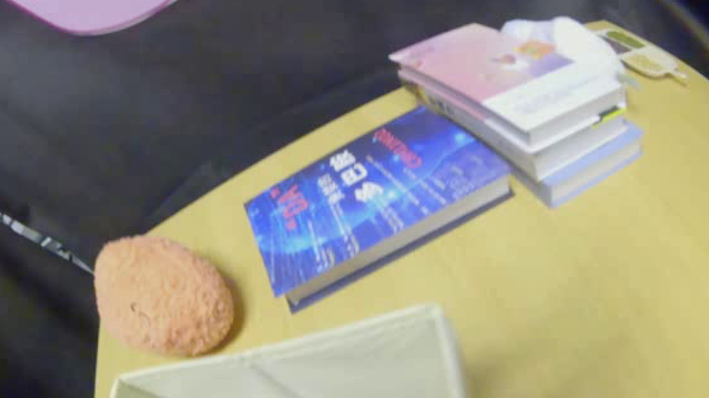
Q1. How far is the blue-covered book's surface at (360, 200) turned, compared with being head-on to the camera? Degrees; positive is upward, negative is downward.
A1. 44

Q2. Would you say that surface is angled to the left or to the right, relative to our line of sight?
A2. to the left

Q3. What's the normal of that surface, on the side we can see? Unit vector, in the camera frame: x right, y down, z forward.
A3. x=-0.37, y=-0.65, z=-0.66

